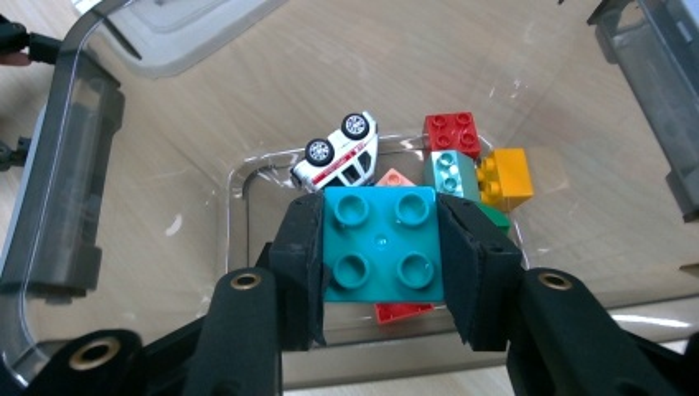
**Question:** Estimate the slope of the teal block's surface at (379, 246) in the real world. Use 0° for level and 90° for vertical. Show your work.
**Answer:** Normal (right, down, forward): (-0.05, -0.39, -0.92)
Up: (-0.06, -0.37, -0.93)
Result: 1°

